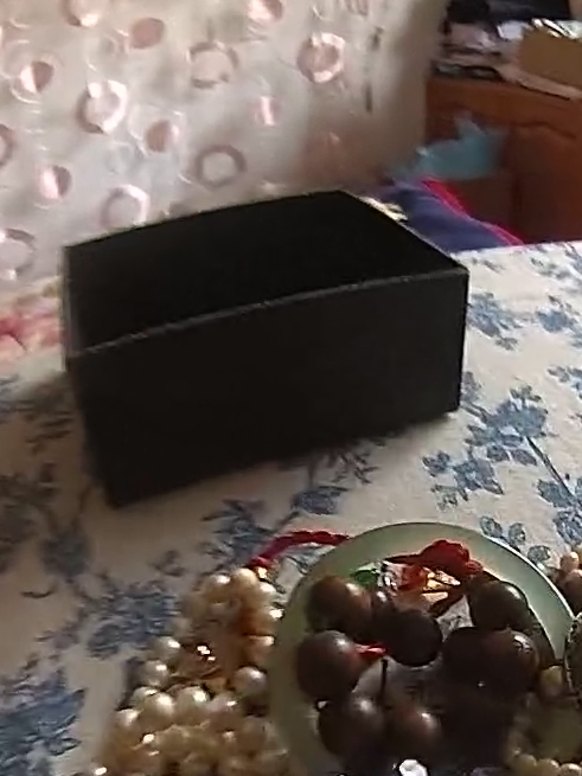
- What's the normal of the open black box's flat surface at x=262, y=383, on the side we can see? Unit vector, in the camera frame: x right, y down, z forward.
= (0.29, 0.45, -0.84)
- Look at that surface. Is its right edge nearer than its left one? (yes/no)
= No
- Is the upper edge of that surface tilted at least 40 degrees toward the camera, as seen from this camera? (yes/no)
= No
